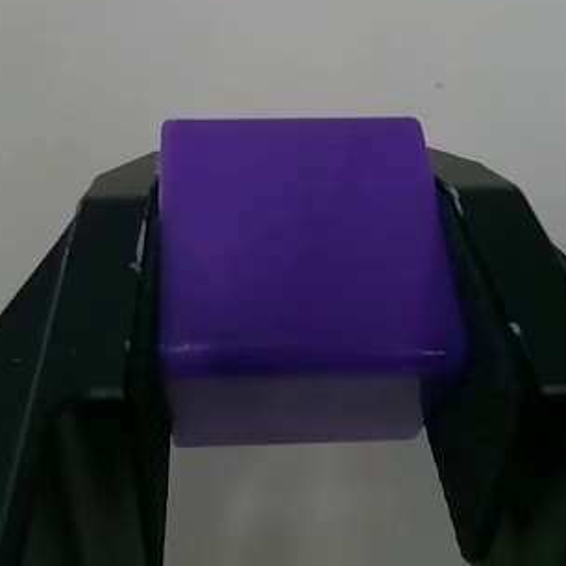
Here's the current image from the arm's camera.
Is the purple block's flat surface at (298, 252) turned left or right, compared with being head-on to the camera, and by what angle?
7° right
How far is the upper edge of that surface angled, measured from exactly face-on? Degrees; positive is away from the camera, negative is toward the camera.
28
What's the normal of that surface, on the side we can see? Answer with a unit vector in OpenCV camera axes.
[0.09, -0.43, -0.90]
